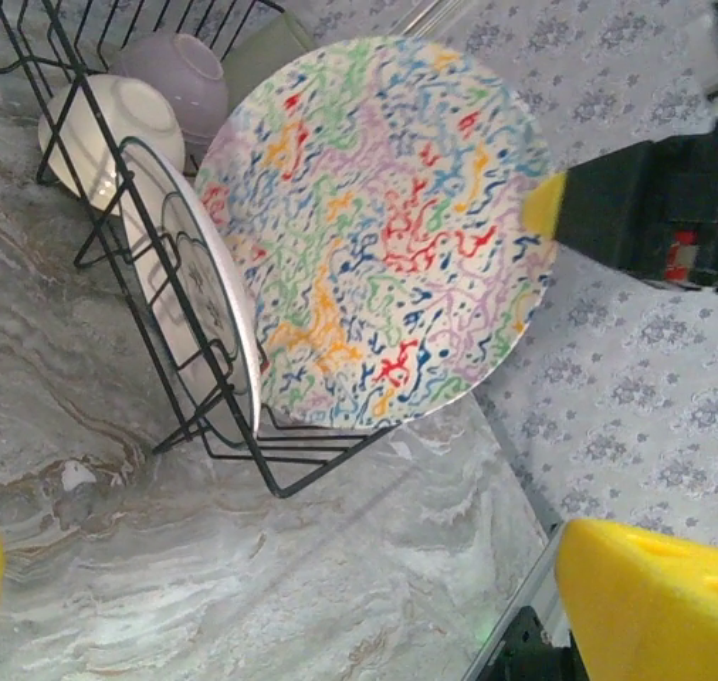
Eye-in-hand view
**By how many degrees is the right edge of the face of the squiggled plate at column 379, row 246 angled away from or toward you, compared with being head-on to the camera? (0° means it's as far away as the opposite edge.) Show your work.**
Normal (right, down, forward): x=-0.38, y=-0.04, z=-0.93
Result: Toward by 21 degrees.

